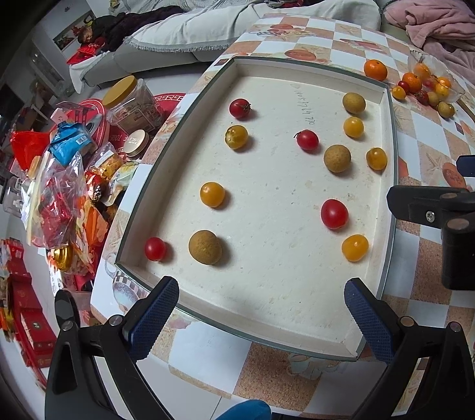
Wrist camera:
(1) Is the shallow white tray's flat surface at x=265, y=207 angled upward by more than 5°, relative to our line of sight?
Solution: Yep
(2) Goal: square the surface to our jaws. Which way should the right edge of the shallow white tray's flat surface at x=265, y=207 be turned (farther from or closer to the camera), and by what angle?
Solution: Turn it 7° farther from the camera
